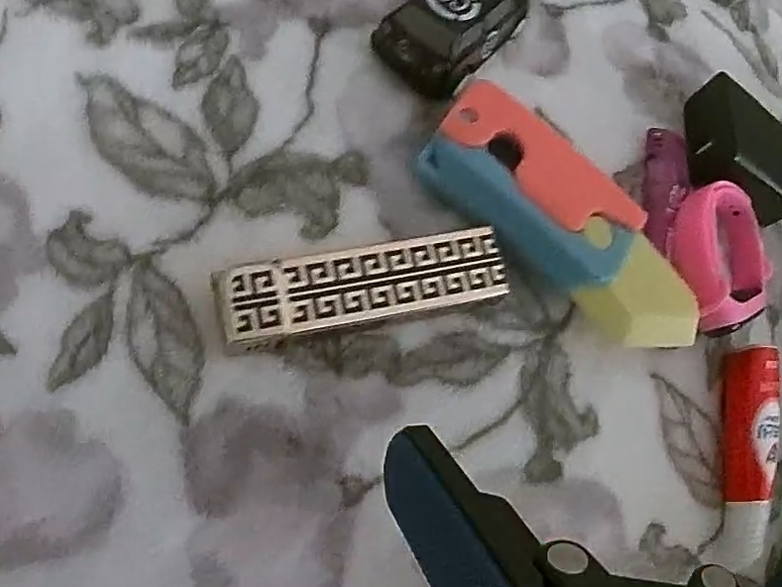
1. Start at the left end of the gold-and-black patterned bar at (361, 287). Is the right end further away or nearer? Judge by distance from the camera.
further away
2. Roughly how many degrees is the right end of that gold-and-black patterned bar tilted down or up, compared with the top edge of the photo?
10° up
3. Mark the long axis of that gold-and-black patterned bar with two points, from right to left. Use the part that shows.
(503, 260) and (218, 311)
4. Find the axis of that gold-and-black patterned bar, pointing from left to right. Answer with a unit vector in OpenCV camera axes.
[0.93, -0.17, 0.33]
